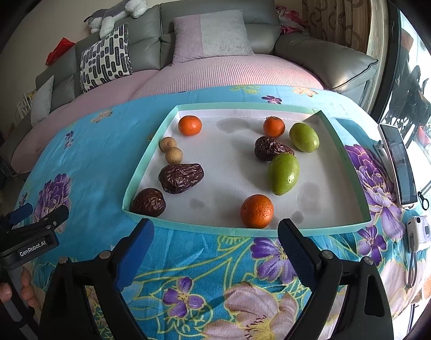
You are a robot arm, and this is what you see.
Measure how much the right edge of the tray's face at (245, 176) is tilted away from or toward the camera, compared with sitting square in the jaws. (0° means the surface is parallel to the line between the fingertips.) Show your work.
Normal (right, down, forward): [-0.10, -0.64, -0.76]
Line between the fingertips: [1.00, 0.00, 0.01]
Result: 6° toward the camera
